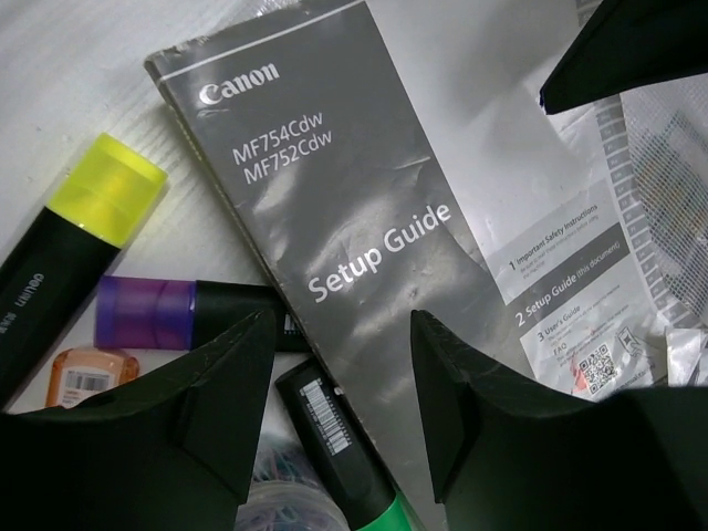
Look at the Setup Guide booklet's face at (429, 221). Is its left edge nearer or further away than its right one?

Nearer

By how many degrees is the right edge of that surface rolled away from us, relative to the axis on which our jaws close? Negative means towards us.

21

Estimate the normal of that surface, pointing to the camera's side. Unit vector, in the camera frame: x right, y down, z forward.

[0.35, 0.06, -0.94]

